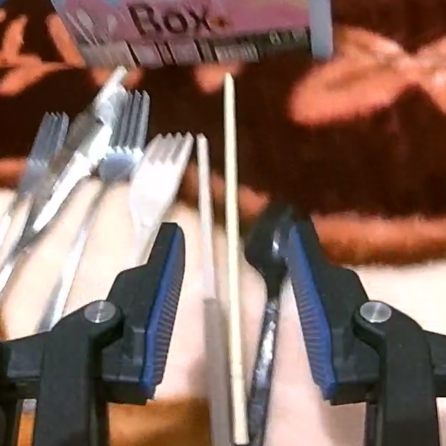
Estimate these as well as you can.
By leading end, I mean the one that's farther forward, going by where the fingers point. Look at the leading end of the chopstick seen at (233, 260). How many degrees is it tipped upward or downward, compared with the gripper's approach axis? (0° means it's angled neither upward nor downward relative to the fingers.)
Upward by 33 deg
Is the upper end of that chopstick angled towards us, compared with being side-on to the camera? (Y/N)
N
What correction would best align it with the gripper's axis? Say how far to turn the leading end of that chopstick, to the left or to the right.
Turn it to the right by 2 deg
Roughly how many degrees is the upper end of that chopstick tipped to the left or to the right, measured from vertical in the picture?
To the left by 2 deg
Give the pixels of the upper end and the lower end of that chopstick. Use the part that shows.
(228, 73) and (239, 445)
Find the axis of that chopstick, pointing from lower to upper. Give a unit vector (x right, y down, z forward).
(-0.01, -0.87, 0.49)
